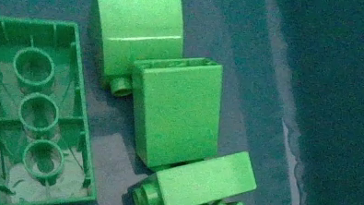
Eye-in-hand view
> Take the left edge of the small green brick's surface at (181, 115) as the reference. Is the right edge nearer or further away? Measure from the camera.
further away
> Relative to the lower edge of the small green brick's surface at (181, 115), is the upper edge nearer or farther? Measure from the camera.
nearer
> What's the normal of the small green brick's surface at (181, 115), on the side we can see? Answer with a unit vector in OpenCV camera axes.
x=0.34, y=0.26, z=-0.90
